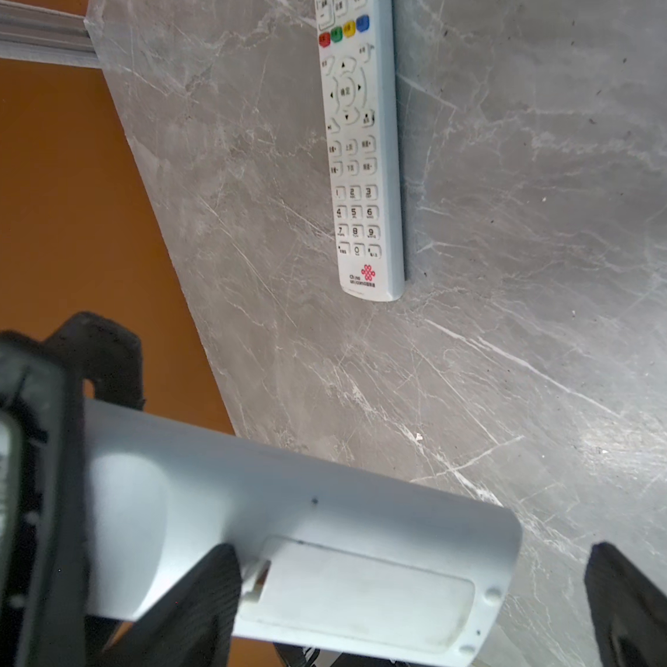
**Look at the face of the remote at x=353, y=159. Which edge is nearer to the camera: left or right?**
The right edge

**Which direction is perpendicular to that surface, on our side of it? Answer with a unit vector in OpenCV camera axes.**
[-0.78, 0.27, -0.56]

